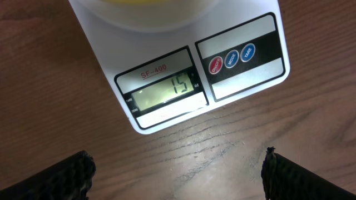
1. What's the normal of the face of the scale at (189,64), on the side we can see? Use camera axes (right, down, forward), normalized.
(0.06, 0.31, -0.95)
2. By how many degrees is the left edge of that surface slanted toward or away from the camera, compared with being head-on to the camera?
7° toward
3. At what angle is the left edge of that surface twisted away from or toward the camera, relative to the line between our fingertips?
4° toward
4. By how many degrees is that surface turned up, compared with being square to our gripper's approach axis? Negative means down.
8
